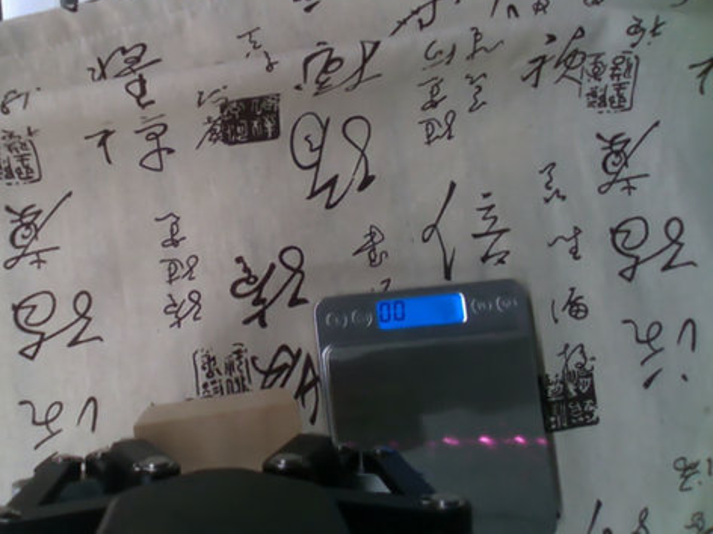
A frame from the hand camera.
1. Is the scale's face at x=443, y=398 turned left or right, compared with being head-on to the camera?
right
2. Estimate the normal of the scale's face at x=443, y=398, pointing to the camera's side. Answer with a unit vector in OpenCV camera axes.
[0.19, -0.07, -0.98]
